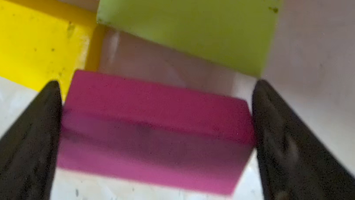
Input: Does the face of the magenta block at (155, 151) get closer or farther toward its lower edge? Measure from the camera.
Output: Farther
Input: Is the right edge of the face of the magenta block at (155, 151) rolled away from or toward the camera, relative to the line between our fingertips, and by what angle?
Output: Toward by 2°
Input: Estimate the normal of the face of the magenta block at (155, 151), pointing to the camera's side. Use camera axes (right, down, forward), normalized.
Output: (0.02, 0.69, -0.73)
